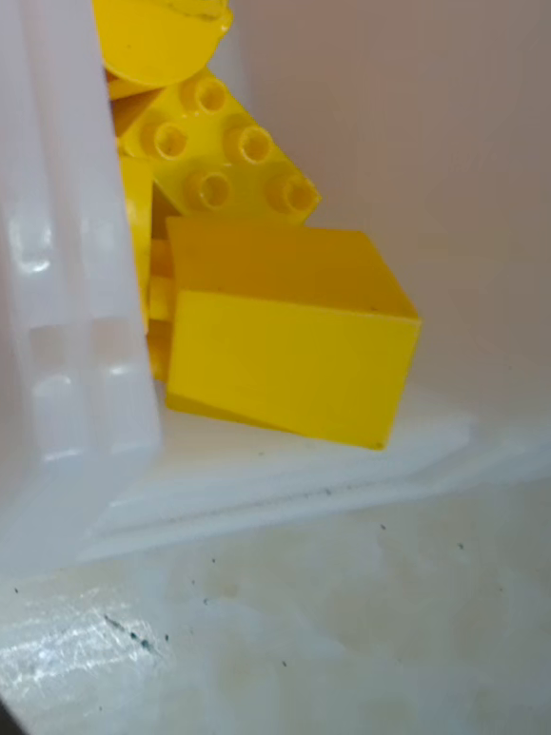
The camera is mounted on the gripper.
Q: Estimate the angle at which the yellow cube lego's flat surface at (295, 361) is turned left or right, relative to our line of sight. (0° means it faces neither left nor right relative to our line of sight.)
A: 11° right
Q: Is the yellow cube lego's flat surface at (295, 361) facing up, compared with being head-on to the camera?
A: nope
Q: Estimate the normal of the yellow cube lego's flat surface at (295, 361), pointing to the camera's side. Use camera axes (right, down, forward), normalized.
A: [0.14, 0.58, -0.80]
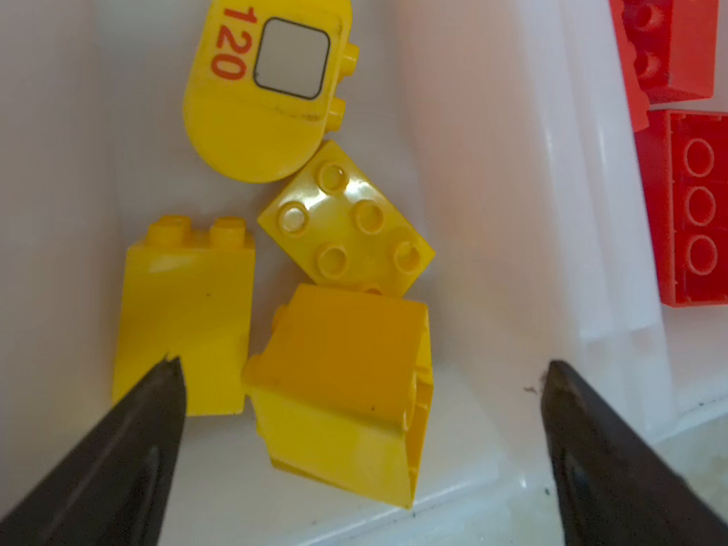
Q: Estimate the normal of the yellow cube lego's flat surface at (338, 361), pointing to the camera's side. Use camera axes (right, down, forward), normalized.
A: [-0.12, -0.67, -0.74]
